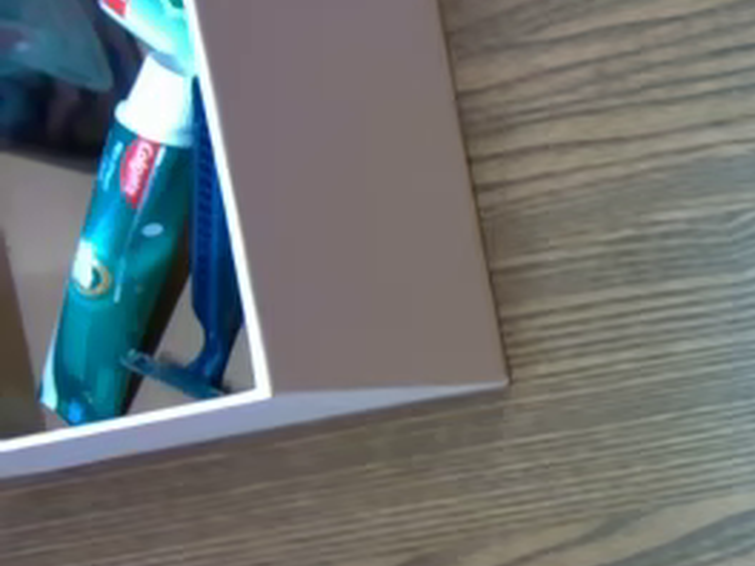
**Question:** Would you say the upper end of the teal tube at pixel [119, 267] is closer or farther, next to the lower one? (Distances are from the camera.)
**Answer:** closer

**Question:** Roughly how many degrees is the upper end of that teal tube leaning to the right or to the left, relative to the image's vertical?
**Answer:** right by 16 degrees

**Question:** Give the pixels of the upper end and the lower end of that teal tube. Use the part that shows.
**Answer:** [163, 112] and [74, 424]

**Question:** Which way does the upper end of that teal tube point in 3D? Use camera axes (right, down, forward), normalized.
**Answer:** [0.32, -0.82, -0.48]

